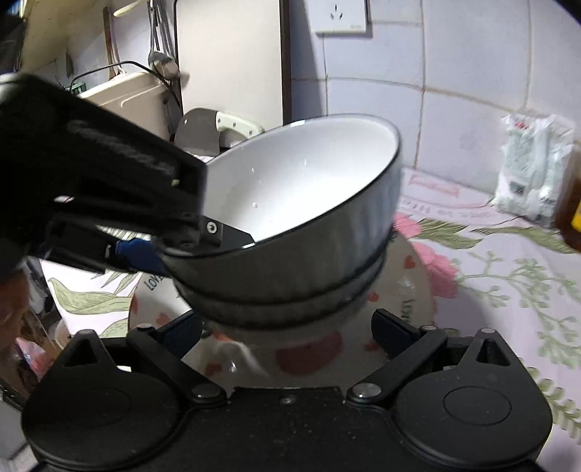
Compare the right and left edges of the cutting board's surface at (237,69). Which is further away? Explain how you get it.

Normal (right, down, forward): (-0.55, 0.45, -0.71)
Result: The left edge

